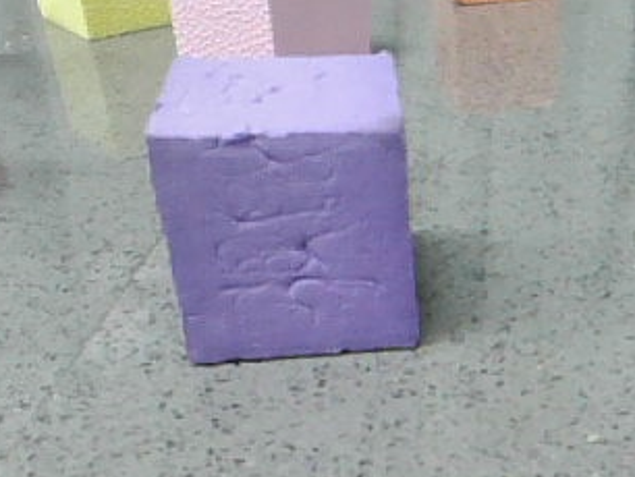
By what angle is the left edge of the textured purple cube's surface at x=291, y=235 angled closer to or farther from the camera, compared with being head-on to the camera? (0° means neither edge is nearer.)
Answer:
farther by 2°
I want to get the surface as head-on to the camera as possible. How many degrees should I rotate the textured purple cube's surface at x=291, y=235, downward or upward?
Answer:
turn it up by 23°
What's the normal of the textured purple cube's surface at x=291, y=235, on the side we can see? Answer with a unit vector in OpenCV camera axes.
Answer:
x=-0.01, y=0.39, z=-0.92
